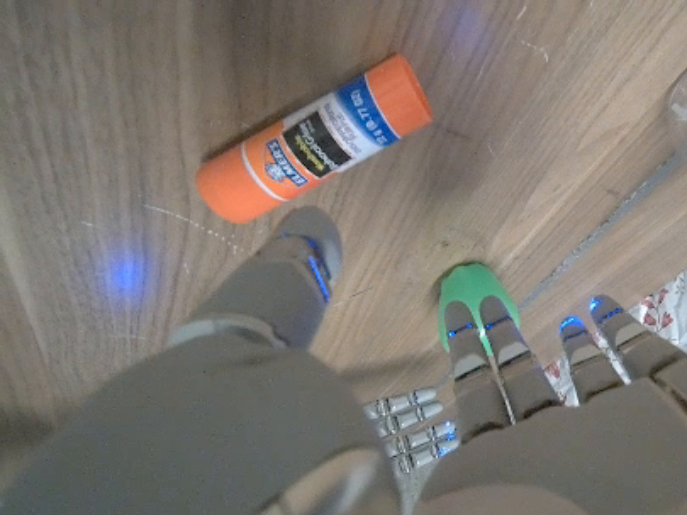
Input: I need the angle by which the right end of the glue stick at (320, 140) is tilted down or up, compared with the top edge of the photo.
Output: 30 deg up
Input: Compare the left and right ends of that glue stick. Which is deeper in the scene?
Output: the left end
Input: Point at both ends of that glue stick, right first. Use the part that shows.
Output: (418, 83) and (209, 205)
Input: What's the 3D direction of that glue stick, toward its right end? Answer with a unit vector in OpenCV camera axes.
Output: (0.77, -0.43, -0.47)
